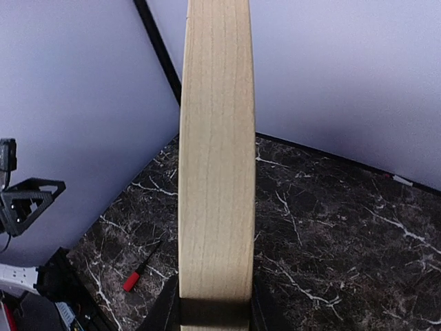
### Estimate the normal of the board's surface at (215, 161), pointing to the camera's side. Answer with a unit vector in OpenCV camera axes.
x=-0.02, y=-0.07, z=-1.00

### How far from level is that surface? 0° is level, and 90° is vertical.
41°

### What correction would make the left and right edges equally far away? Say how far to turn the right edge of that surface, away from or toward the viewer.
Turn it away from the viewer by 3°

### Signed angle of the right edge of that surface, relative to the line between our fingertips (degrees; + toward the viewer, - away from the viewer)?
2

